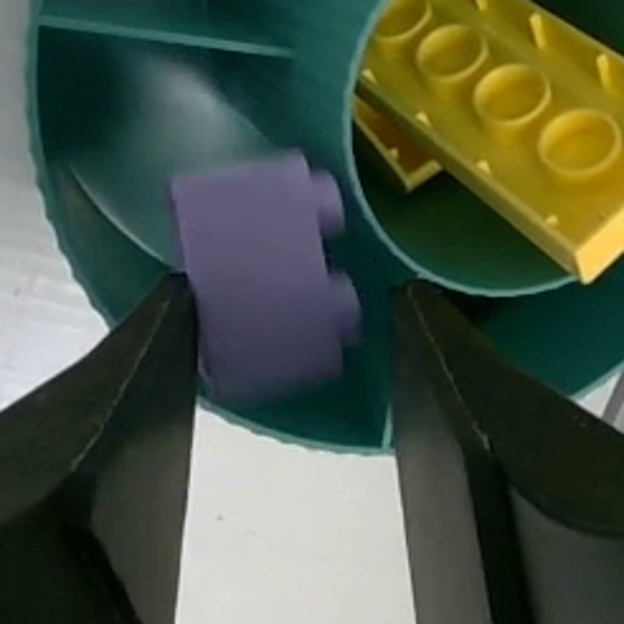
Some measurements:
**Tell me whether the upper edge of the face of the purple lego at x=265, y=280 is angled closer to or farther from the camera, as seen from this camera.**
closer to the camera

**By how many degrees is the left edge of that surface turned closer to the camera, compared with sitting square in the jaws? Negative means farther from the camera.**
8

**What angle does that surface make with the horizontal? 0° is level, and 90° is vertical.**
15°

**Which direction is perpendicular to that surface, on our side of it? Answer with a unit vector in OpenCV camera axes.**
(0.14, 0.22, -0.96)

